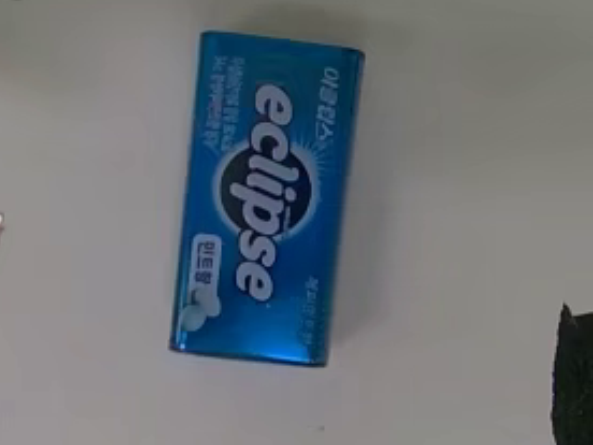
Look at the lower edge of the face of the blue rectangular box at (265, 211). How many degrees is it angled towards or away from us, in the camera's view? 2° towards
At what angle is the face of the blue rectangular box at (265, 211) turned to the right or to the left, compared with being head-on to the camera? 2° left
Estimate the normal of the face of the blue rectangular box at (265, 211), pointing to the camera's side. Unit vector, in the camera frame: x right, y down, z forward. x=0.01, y=-0.02, z=-1.00
